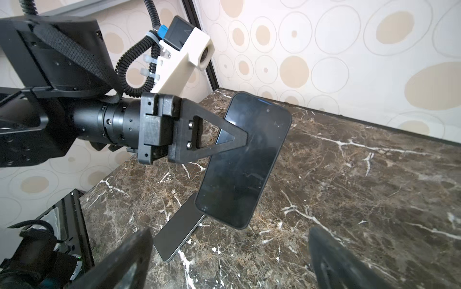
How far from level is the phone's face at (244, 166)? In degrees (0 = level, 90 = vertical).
51°
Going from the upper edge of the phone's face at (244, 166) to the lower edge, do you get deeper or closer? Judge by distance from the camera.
Deeper
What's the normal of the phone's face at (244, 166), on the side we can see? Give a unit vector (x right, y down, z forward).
x=-0.15, y=0.12, z=-0.98
